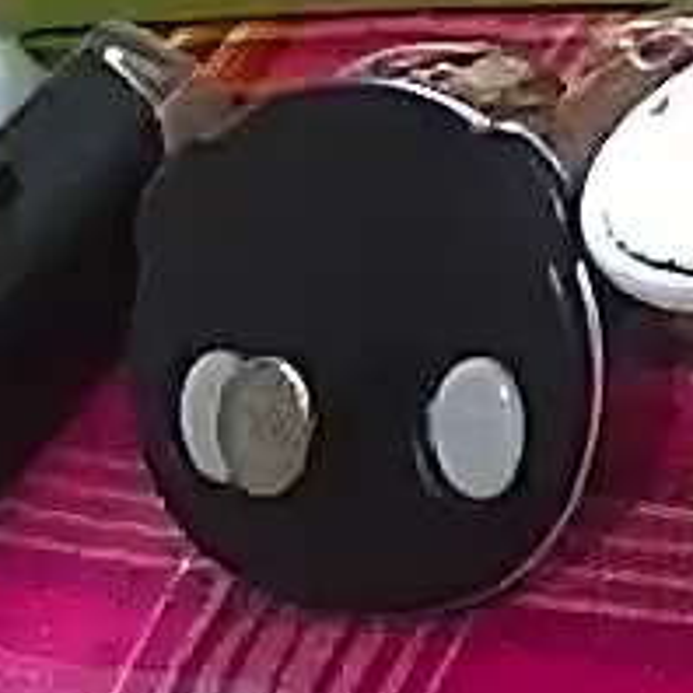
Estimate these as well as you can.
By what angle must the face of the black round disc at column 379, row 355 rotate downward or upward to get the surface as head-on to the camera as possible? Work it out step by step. Normal (right, down, forward): [-0.59, 0.07, -0.81]
Result: turn it 5 degrees upward
